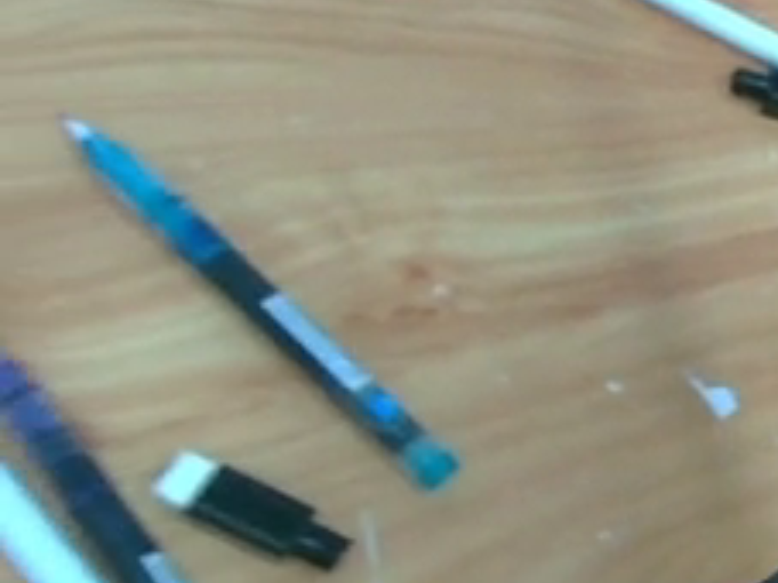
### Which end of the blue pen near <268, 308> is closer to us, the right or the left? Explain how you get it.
Ends: right <448, 478>; left <66, 118>
Axis, left to right (right, down, forward): (0.67, 0.72, -0.19)
Result: right

